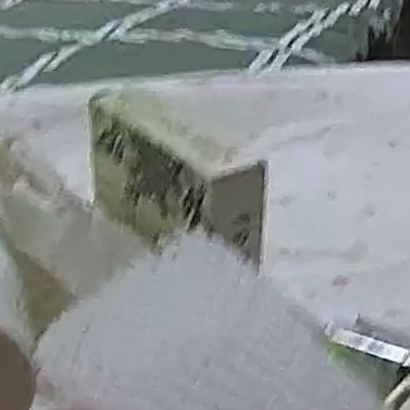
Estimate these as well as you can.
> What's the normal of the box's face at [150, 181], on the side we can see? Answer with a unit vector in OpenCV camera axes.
[-0.83, 0.22, -0.51]
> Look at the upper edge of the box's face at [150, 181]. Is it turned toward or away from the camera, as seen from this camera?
toward
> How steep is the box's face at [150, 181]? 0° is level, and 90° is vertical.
89 degrees
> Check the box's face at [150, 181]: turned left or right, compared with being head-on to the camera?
left
